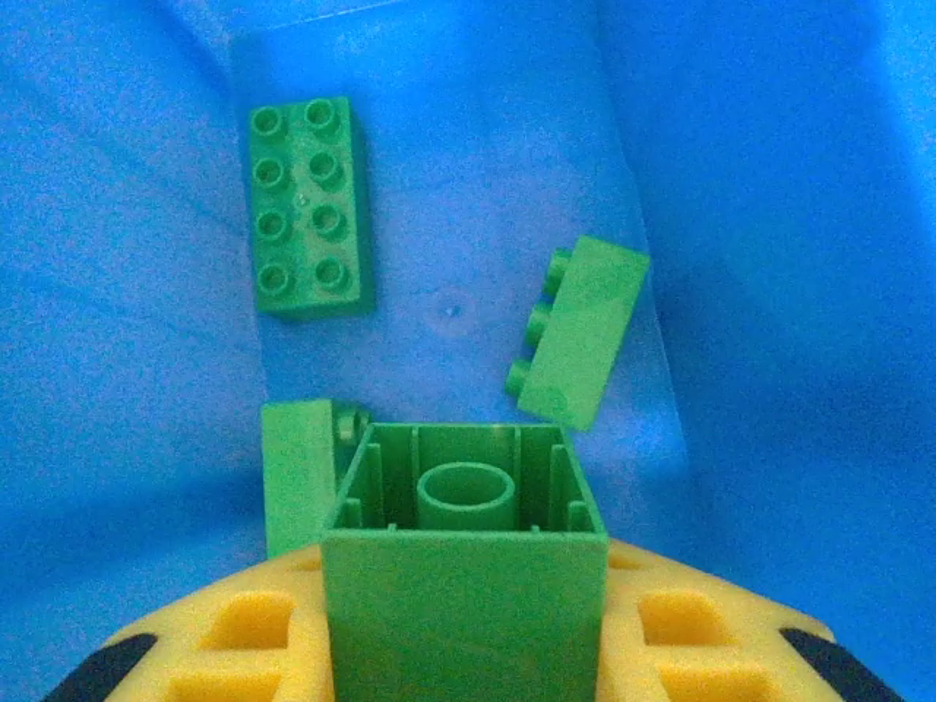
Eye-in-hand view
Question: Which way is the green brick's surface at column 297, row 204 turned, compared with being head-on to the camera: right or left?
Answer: Left

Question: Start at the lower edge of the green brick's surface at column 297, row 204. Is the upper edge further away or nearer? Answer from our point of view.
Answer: Further away

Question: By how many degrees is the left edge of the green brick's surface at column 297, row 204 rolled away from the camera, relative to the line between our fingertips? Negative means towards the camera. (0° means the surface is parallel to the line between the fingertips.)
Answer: 5

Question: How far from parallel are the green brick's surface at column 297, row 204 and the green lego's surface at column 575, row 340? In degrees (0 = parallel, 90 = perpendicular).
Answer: 5°

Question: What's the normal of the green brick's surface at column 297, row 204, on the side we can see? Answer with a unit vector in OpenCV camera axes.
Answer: [-0.08, -0.11, -0.99]

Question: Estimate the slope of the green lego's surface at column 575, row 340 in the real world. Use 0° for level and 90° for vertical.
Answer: 4°

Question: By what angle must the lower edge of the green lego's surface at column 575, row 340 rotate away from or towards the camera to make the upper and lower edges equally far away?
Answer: Turn it 12° away from the camera

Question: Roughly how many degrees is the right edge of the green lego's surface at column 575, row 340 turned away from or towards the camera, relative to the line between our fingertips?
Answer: 8° towards

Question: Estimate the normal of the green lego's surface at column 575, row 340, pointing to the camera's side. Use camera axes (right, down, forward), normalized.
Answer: [-0.12, -0.19, -0.97]

